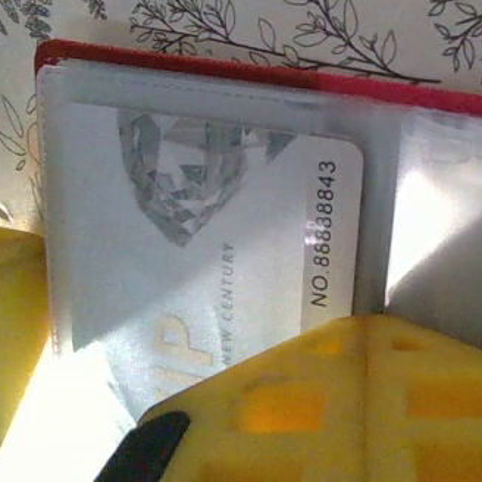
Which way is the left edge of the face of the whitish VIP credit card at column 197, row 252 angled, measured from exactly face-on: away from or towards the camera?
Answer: Away.
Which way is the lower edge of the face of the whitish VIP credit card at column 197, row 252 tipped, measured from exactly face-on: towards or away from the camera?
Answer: Away.
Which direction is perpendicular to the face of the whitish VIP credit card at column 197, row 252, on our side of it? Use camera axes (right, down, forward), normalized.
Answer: x=-0.47, y=0.37, z=-0.80
